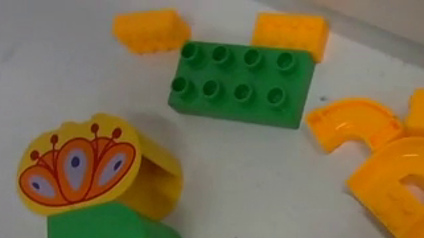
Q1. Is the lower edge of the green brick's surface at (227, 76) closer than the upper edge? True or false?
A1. True

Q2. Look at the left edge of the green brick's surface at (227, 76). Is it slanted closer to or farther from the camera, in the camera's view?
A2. Farther

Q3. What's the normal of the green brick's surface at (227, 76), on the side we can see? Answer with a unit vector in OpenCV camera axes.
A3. (-0.47, -0.41, -0.78)

